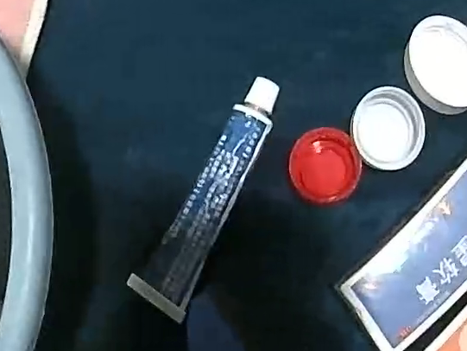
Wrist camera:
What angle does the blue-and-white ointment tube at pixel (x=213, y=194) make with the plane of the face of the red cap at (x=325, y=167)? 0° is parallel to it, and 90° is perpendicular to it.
0°
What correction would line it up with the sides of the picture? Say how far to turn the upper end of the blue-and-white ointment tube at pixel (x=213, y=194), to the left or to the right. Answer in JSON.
{"turn": "left", "degrees": 28}
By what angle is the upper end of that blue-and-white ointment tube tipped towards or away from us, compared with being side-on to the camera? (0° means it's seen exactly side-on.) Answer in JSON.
{"direction": "away", "degrees": 5}
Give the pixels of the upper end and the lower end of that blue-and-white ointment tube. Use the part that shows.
(x=268, y=79) and (x=150, y=306)
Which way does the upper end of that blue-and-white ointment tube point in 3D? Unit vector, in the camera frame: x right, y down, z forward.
[0.46, -0.88, 0.12]
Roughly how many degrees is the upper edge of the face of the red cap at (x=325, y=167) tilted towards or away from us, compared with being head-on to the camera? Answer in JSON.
{"direction": "away", "degrees": 11}
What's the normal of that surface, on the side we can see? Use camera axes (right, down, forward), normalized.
[-0.06, -0.18, -0.98]
